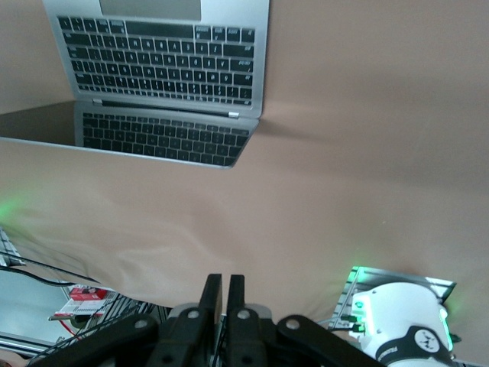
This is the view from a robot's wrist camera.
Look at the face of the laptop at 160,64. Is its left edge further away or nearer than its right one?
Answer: Further away.
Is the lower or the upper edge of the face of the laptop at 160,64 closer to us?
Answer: Upper.
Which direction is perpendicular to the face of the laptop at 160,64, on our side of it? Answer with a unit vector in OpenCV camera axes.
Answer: (-0.18, 0.57, -0.80)
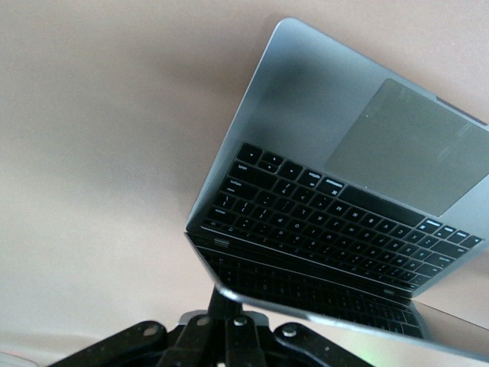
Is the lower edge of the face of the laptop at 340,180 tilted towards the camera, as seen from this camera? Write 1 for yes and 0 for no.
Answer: 0
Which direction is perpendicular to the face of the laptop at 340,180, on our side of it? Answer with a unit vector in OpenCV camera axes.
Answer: (0.00, 0.60, -0.80)
